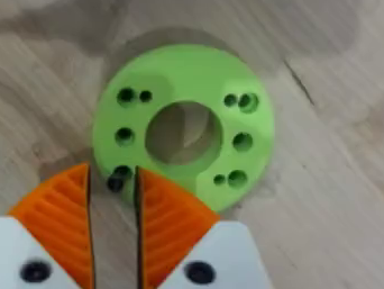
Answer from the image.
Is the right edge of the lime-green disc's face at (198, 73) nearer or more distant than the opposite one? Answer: more distant
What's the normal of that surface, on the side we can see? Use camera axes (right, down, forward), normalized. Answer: x=0.19, y=0.29, z=-0.94
